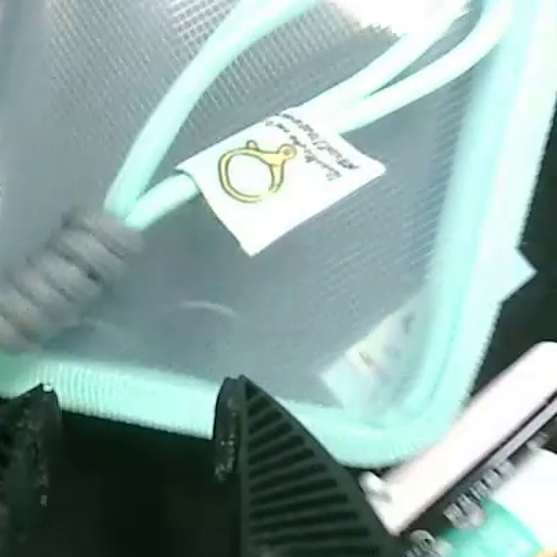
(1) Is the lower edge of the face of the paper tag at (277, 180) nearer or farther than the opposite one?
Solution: Nearer
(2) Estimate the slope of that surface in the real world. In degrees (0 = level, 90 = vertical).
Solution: 14°
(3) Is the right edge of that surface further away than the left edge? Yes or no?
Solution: Yes
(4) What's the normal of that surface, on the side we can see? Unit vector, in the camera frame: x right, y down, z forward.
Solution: x=0.28, y=-0.23, z=-0.93
